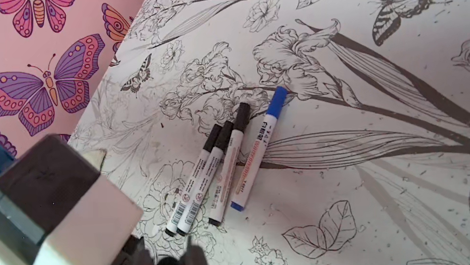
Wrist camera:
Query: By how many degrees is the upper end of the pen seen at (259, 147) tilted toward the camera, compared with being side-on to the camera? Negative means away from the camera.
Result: -11
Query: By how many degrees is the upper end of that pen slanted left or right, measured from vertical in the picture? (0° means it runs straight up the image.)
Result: 21 deg right
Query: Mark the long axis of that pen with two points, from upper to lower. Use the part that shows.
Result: (282, 87) and (235, 209)
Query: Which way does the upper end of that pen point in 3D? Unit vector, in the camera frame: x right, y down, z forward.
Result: [0.40, -0.90, 0.19]
